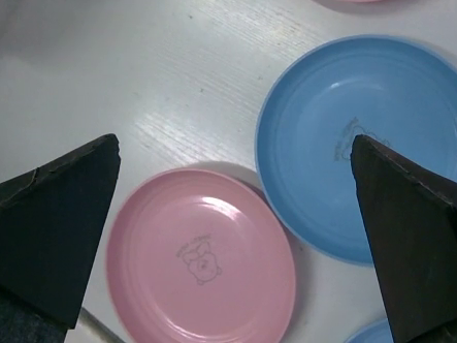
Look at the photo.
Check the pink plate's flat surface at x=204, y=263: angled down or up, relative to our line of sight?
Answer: down
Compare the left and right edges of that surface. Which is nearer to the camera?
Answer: right
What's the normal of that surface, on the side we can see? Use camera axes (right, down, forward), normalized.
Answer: [-0.33, 0.13, -0.93]
